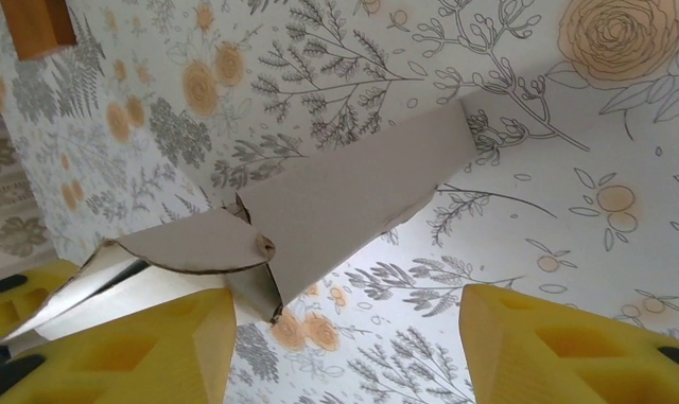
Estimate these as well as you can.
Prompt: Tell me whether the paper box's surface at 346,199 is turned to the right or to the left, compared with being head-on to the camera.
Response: To the right.

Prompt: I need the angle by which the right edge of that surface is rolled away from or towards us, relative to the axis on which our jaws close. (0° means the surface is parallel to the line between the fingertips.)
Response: 46° away from us.

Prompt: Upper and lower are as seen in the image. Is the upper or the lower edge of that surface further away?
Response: The upper edge.

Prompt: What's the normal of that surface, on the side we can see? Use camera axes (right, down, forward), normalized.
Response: [0.71, -0.22, -0.67]

